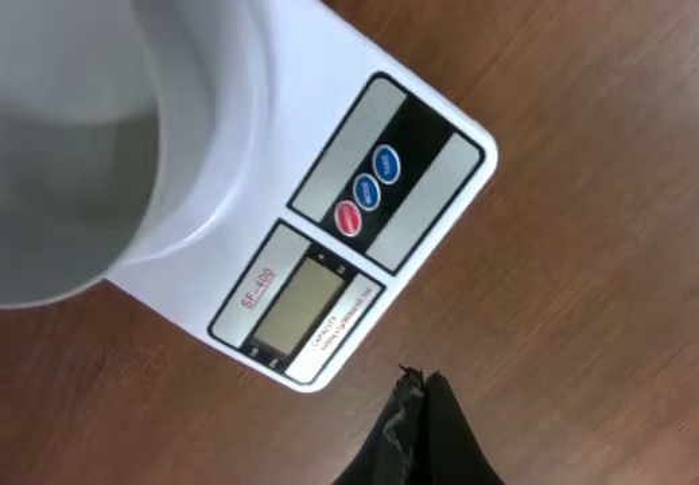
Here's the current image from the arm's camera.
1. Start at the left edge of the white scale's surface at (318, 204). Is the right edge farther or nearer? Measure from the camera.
nearer
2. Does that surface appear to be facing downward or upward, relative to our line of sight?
down
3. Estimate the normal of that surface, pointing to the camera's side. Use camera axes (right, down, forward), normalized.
x=-0.14, y=0.32, z=-0.94
